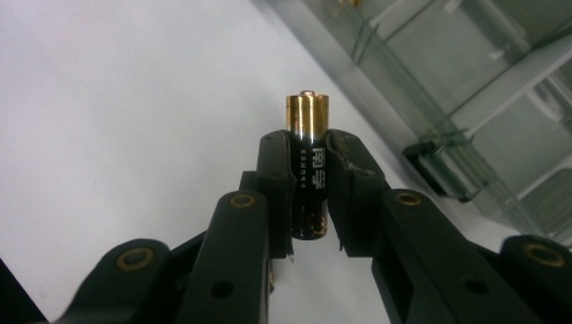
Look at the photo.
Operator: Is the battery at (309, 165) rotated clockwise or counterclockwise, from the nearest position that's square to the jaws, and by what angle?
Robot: 3° counterclockwise.
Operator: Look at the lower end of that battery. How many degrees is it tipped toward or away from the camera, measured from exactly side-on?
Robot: 11° away.
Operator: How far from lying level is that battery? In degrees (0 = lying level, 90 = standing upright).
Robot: 8°.
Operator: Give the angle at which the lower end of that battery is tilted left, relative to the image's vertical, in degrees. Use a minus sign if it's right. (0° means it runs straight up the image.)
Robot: -2
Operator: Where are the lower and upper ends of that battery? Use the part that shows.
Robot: (311, 239) and (307, 91)
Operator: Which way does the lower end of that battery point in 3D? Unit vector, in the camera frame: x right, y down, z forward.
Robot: x=0.04, y=0.99, z=0.17
